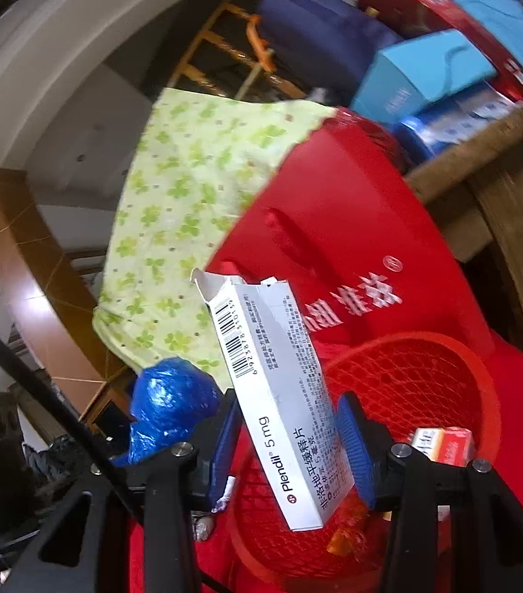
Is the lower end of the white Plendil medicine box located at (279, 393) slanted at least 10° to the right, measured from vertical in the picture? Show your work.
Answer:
Ends: lower (326, 526); upper (235, 256)
Result: yep
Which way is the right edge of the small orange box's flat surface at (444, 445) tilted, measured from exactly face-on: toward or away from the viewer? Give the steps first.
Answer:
Normal (right, down, forward): [-0.64, -0.68, -0.36]
Result: toward the viewer
